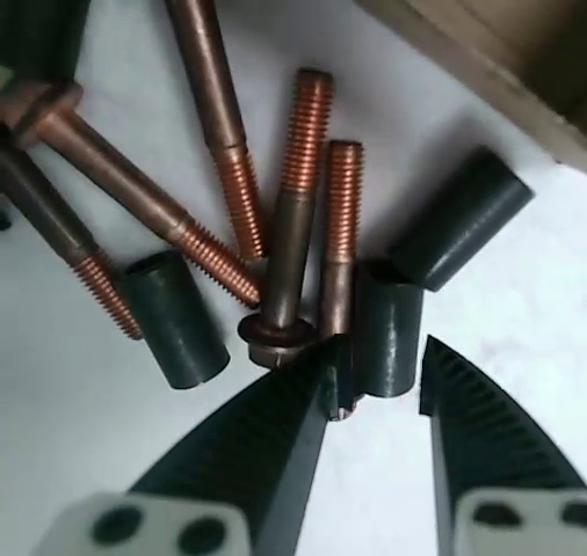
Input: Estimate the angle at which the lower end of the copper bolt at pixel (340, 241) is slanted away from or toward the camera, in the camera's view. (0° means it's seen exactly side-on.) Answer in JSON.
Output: {"direction": "away", "degrees": 16}
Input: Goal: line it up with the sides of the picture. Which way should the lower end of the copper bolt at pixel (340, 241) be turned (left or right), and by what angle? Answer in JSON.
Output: {"turn": "right", "degrees": 4}
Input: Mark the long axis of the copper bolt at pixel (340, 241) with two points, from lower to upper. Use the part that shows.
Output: (333, 339) and (346, 141)
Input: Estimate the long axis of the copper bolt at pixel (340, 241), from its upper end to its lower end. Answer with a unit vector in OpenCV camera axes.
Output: [-0.03, 0.94, 0.34]
